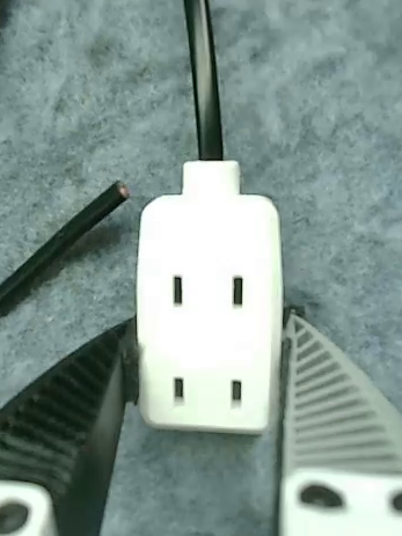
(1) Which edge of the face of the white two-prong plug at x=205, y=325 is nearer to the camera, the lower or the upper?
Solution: Upper
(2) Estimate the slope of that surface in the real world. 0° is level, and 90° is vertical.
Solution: 7°
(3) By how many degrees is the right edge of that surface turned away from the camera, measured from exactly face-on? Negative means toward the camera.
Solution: -7
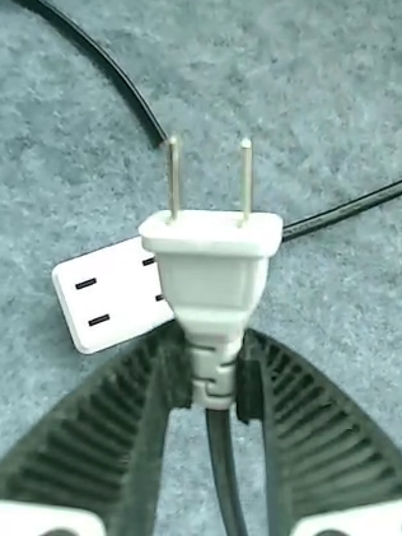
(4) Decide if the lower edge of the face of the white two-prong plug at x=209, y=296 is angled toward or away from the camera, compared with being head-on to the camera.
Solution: Away
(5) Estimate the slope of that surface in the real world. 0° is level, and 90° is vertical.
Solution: 41°
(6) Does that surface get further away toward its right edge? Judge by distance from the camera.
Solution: No
